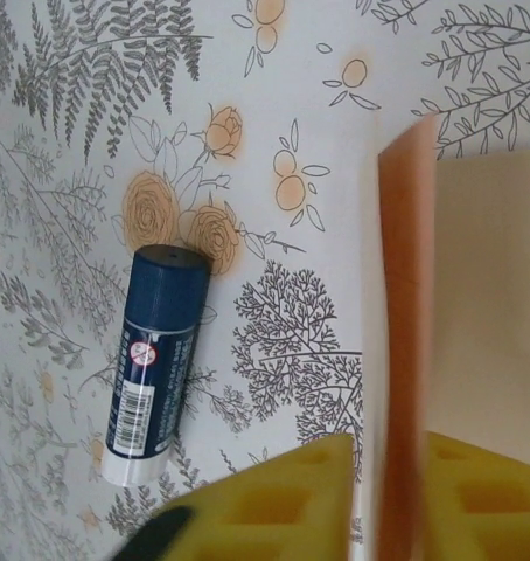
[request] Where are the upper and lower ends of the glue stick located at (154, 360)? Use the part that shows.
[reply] (178, 247) and (128, 485)
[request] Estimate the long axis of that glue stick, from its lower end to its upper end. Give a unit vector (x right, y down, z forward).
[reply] (0.24, -0.92, -0.32)
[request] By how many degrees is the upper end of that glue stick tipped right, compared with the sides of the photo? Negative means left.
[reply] 12
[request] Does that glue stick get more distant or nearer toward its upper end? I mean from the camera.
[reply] nearer
